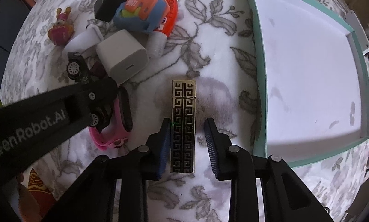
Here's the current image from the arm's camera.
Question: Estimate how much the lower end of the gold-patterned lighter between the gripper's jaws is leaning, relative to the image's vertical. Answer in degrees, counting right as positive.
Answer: 1

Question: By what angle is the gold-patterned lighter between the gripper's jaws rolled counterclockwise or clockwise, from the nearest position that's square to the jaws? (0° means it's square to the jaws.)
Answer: 1 deg counterclockwise

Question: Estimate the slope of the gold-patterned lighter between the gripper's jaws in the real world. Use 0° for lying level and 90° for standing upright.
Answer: 2 deg

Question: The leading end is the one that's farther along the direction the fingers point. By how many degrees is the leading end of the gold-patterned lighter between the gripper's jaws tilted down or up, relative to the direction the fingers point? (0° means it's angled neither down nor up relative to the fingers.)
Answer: 63 deg up

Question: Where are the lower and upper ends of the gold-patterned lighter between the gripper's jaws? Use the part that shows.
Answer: (x=184, y=173) and (x=182, y=80)

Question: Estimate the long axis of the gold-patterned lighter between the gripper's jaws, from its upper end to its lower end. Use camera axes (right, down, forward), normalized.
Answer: [0.01, 1.00, -0.04]

